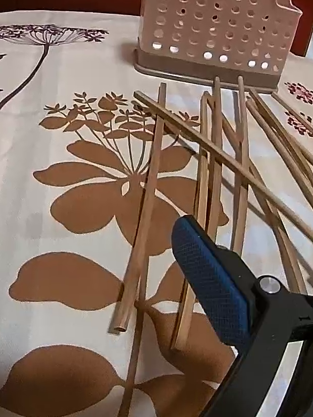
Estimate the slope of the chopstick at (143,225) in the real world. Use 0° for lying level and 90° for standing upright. 0 degrees
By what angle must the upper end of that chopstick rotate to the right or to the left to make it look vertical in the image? Turn it 11 degrees to the left
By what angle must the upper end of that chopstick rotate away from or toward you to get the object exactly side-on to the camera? Turn it 42 degrees toward me
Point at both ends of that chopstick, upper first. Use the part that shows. (160,116) and (117,332)
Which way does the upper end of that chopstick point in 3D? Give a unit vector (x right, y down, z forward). [0.10, -0.76, 0.64]
